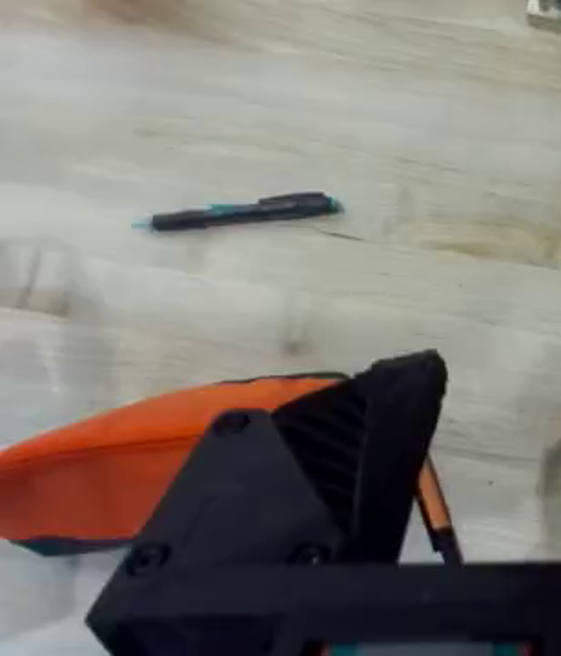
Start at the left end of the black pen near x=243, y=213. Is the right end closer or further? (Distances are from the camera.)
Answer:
closer
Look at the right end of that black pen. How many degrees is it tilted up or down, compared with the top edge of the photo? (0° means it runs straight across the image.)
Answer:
7 degrees up
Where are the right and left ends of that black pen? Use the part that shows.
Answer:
x=340, y=201 and x=135, y=226
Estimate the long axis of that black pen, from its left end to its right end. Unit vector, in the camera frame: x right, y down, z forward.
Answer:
(0.90, -0.12, -0.42)
